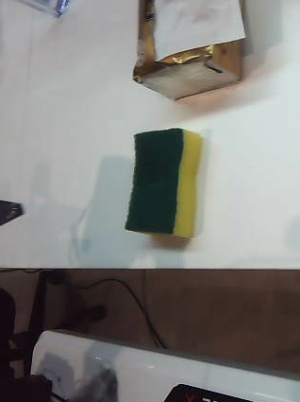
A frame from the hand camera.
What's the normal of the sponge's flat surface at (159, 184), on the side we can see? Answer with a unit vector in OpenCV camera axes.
x=-0.79, y=-0.13, z=-0.60

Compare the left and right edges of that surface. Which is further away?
left

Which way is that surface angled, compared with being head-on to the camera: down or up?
up

